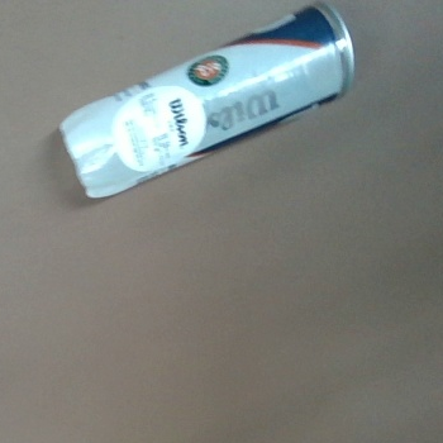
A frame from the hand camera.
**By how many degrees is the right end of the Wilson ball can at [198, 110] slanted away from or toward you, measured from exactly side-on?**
13 deg away

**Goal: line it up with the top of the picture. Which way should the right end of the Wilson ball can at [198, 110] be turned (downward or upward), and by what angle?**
turn it 26 deg down

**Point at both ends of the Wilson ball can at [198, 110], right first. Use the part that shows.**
[351, 36] and [75, 169]

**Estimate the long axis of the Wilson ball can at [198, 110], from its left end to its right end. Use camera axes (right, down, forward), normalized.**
x=0.90, y=-0.39, z=0.18

